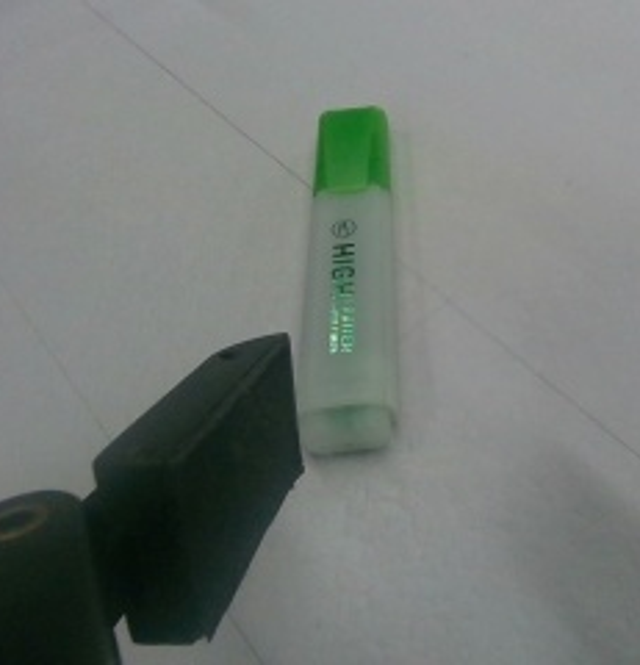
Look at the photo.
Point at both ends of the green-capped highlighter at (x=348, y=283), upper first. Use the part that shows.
(x=351, y=106) and (x=347, y=452)

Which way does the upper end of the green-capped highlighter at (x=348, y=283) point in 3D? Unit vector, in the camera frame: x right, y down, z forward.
[0.03, -0.84, 0.54]

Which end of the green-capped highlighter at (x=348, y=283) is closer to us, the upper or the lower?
the lower end

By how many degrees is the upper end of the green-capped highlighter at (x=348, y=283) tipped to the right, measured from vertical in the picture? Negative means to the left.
1

